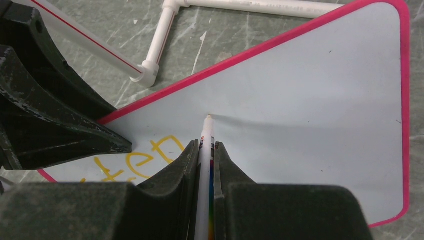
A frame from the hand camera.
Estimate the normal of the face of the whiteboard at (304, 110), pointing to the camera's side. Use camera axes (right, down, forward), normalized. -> x=-0.02, y=0.50, z=-0.87
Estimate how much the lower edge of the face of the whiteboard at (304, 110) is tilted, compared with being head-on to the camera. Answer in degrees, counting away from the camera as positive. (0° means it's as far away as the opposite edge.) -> 29
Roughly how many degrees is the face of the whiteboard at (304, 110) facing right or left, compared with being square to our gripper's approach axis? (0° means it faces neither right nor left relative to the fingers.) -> 0°
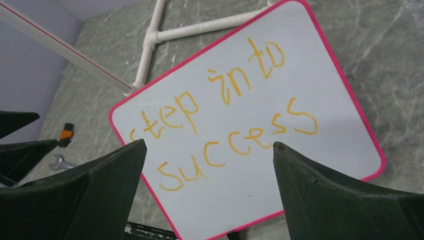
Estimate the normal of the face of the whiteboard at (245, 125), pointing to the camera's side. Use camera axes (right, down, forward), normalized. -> x=-0.19, y=0.17, z=-0.97
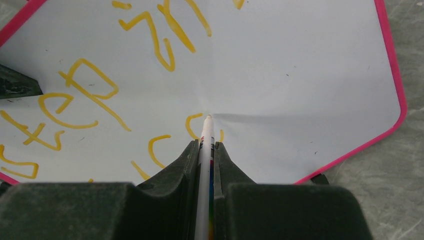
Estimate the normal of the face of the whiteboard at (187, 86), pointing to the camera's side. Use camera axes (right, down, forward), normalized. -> x=0.09, y=0.50, z=-0.86
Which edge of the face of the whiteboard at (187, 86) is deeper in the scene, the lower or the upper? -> Lower
